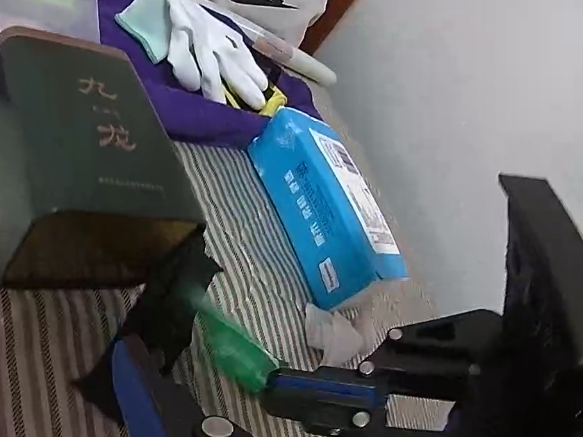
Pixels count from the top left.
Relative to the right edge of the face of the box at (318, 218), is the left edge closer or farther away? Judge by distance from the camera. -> Farther away.
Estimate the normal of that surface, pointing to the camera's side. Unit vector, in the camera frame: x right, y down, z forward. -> [-0.61, -0.01, -0.79]
